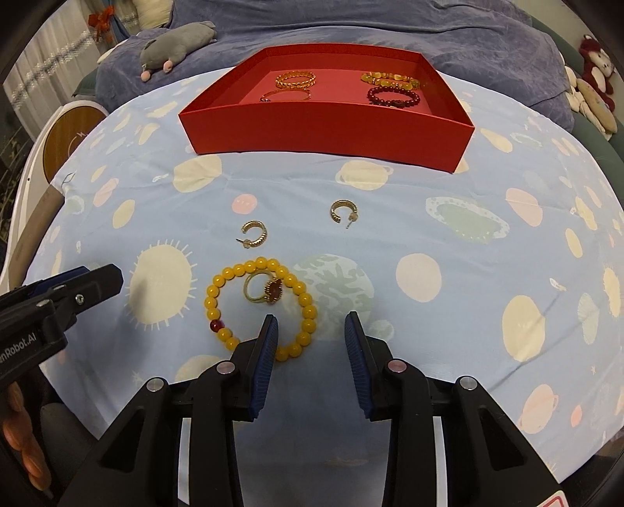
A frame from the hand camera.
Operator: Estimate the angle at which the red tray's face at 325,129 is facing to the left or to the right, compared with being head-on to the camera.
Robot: 10° left.
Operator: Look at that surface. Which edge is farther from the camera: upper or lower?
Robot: Lower.
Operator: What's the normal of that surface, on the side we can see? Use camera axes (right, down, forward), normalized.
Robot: [-0.18, 0.87, -0.45]
